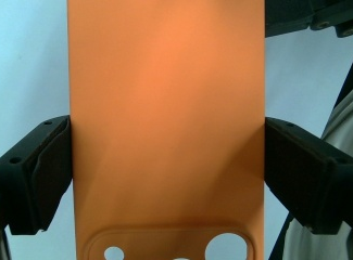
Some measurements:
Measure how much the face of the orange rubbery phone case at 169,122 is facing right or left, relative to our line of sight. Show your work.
Normal (right, down, forward): [0.13, 0.04, -0.99]
Result: right by 6 deg
